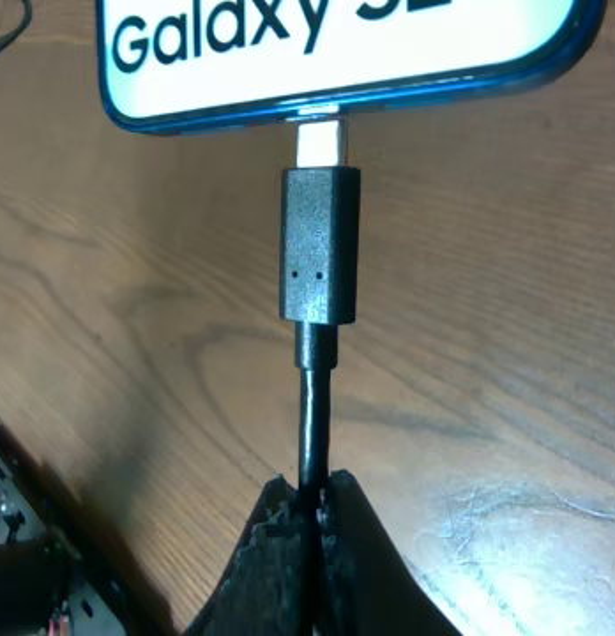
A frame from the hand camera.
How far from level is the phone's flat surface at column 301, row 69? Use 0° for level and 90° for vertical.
19 degrees.
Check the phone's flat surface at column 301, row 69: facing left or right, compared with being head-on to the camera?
Left.
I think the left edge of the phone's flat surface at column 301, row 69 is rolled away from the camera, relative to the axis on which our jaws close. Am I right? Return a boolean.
True
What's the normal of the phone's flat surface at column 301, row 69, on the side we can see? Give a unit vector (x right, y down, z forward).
x=-0.48, y=0.11, z=-0.87
